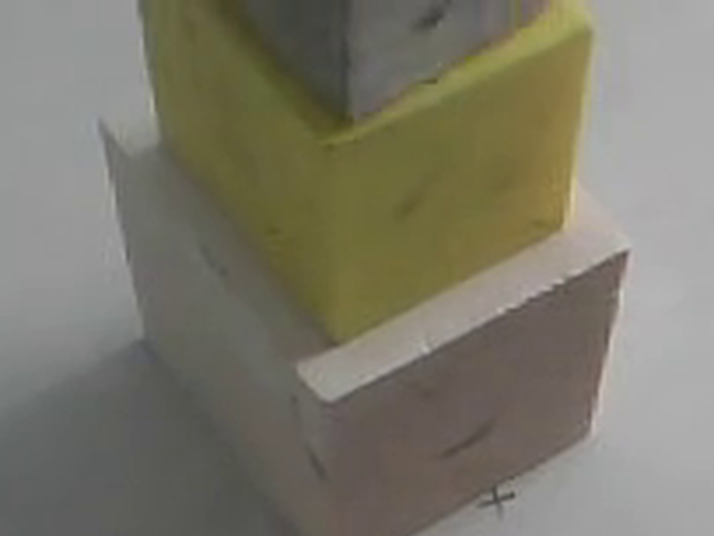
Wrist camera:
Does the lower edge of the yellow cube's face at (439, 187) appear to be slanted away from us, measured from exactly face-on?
yes

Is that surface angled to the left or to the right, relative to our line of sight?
right

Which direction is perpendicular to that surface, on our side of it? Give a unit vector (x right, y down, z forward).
x=0.55, y=0.68, z=-0.49

